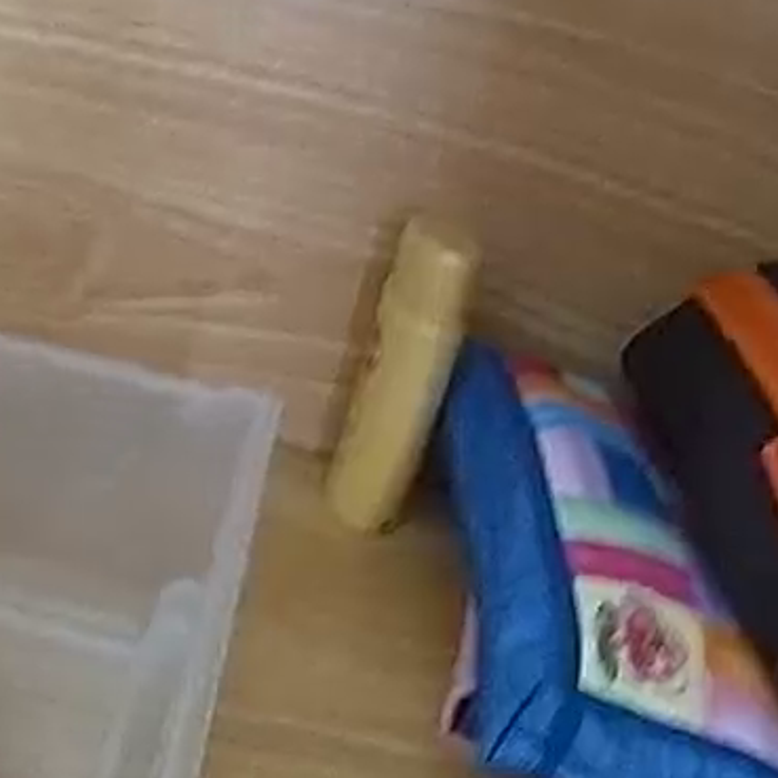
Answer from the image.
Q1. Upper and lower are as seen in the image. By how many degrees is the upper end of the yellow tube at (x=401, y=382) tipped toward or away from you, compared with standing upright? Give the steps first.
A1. Ends: upper (x=446, y=233); lower (x=353, y=530)
Axis, lower to upper (right, down, forward): [0.29, -0.88, -0.37]
Up: [0.30, -0.88, -0.38]
Result: 0 degrees.

